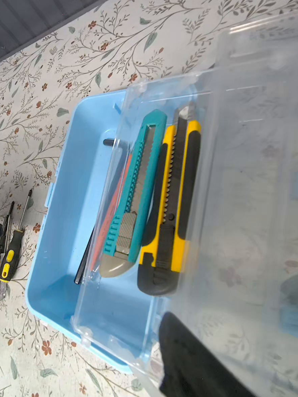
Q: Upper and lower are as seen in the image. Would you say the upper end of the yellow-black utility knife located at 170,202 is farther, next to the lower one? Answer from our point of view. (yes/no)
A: Yes.
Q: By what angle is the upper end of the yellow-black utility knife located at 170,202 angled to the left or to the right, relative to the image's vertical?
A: 10° right.
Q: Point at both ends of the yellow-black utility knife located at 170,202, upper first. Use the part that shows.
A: 187,104 and 153,296
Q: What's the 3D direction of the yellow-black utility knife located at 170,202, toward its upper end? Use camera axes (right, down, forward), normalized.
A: (0.19, -0.94, 0.29)
